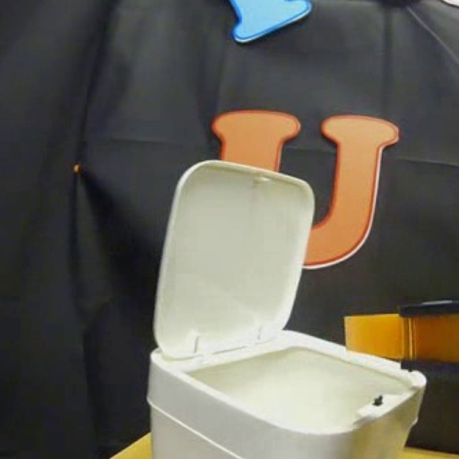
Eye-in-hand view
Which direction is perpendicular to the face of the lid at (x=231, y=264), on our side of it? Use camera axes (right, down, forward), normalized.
[0.72, 0.14, -0.68]
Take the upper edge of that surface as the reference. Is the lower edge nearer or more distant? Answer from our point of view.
more distant
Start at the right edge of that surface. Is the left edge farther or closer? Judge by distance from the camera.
closer
